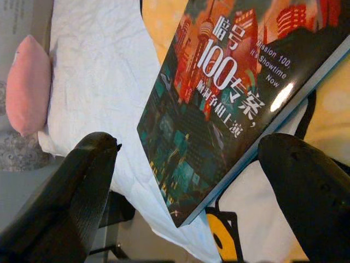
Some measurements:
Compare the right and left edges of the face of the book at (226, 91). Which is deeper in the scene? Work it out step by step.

Normal (right, down, forward): (-0.83, -0.01, -0.55)
Result: the left edge

